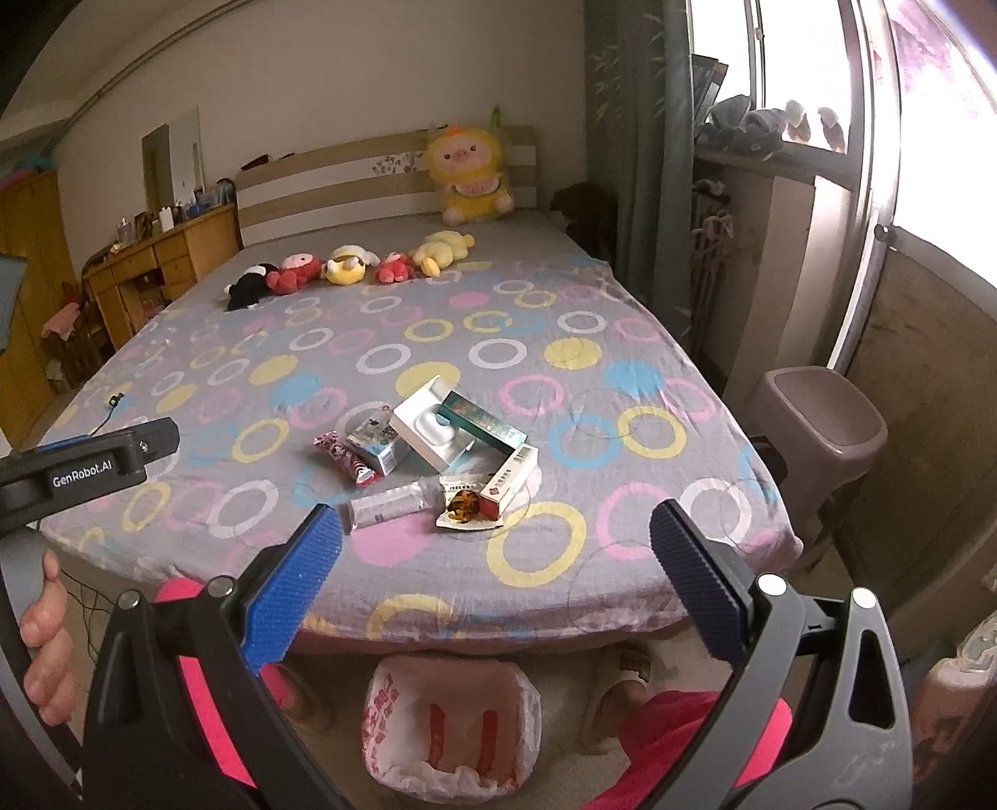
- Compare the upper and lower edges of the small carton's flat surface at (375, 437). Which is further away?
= the upper edge
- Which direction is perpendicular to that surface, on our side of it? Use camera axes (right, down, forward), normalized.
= [-0.01, -0.76, -0.65]
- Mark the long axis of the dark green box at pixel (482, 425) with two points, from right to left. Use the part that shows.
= (523, 449) and (441, 401)
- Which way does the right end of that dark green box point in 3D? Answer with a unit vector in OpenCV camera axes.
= [0.86, 0.51, -0.01]
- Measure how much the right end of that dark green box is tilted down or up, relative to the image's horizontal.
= down by 31 deg
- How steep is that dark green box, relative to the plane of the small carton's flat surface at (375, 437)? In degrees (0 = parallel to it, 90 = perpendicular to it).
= 23 deg
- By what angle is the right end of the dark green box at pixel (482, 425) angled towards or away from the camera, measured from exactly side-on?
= towards the camera by 1 deg
